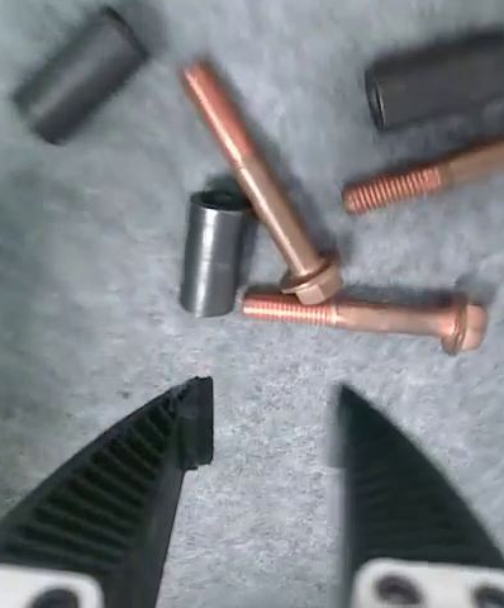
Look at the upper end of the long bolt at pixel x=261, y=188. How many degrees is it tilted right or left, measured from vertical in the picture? 30 degrees left
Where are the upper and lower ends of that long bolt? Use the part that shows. x=191, y=65 and x=325, y=300
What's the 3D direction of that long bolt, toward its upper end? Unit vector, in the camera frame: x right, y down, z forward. [-0.50, -0.82, -0.29]
